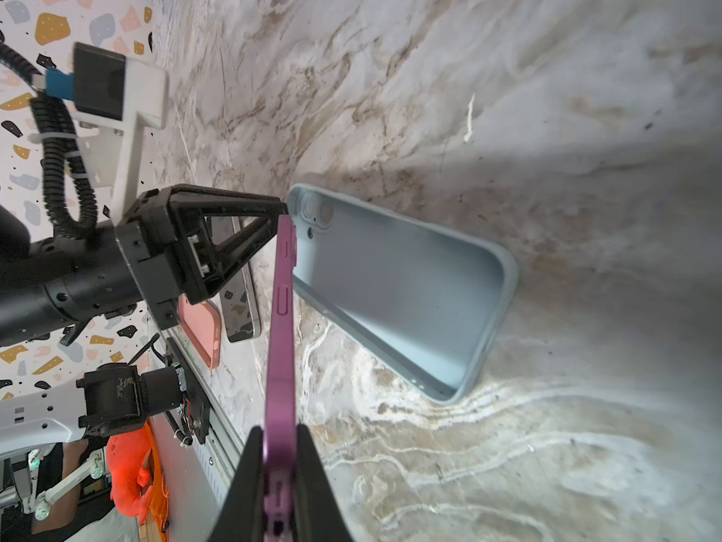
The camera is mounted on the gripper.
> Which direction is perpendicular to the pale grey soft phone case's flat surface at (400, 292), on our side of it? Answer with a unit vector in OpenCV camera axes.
x=-0.66, y=0.07, z=-0.75
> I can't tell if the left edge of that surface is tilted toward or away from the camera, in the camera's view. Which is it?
away from the camera
